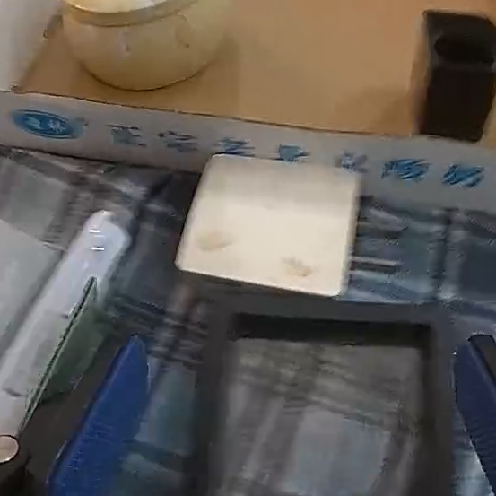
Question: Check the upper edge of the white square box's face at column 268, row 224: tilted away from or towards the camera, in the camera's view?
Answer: away

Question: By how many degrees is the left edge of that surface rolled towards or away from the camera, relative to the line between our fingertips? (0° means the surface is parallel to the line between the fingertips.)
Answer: away by 1 deg

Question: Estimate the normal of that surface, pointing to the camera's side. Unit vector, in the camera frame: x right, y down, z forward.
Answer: (-0.09, -0.47, -0.88)

